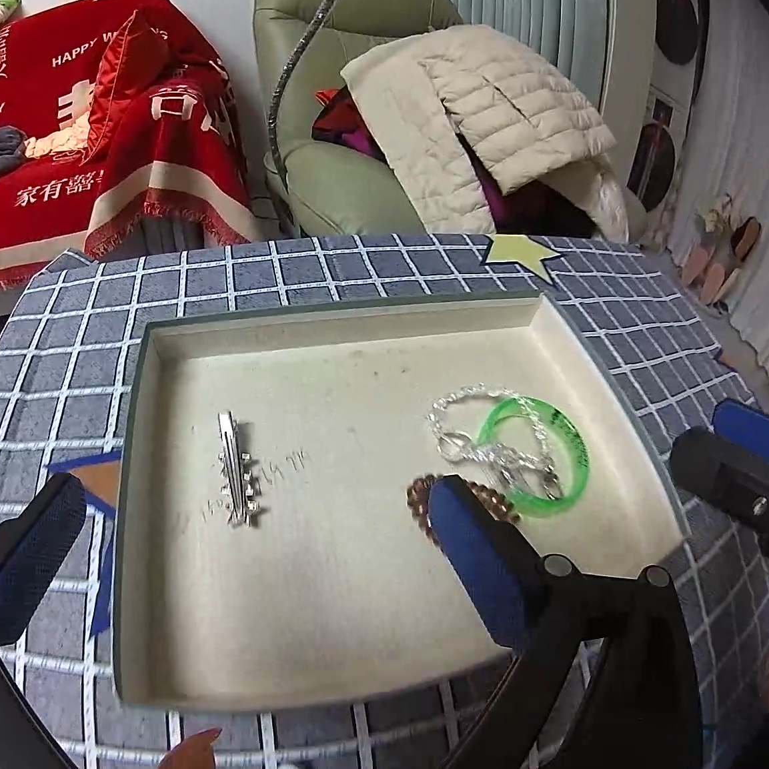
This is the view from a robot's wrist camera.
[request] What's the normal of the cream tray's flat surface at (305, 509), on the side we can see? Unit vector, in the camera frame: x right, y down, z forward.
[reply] (0.18, -0.64, -0.74)
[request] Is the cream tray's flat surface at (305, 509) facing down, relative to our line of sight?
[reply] No.
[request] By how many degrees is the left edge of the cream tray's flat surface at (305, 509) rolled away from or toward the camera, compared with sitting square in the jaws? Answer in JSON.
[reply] {"direction": "away", "degrees": 4}
